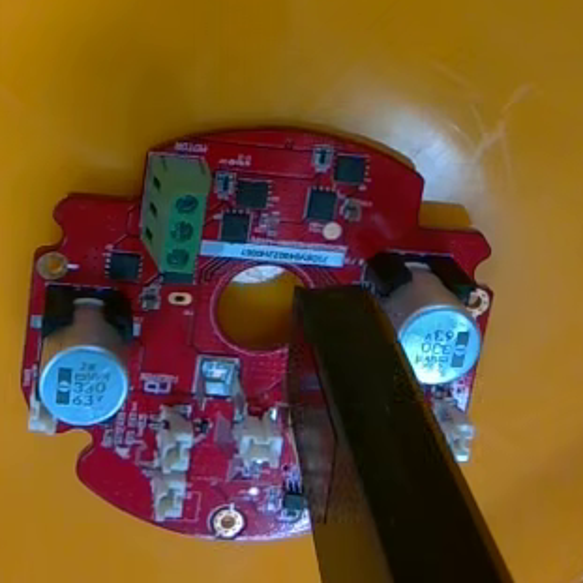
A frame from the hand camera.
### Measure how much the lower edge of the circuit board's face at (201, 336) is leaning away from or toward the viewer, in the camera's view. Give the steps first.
Normal (right, down, forward): (0.21, 0.53, -0.82)
Result: Away by 35 degrees

